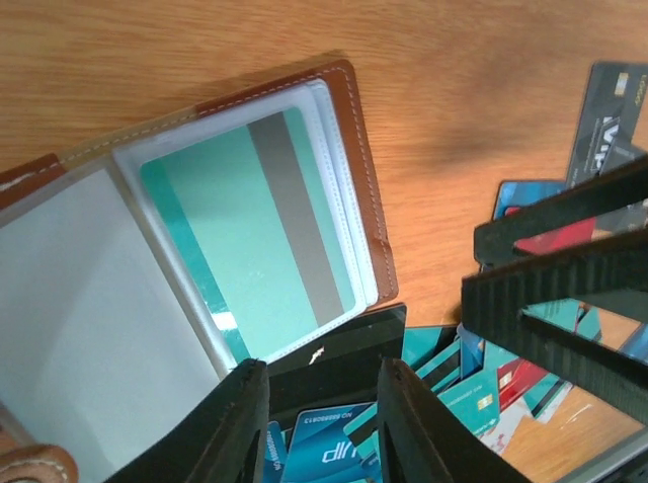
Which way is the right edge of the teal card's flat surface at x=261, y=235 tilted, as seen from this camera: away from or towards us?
Away from us
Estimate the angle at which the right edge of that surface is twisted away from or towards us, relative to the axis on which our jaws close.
Away from us by 27°
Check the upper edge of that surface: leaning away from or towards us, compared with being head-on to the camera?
Towards us
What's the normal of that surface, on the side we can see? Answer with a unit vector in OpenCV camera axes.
[0.44, 0.33, -0.83]
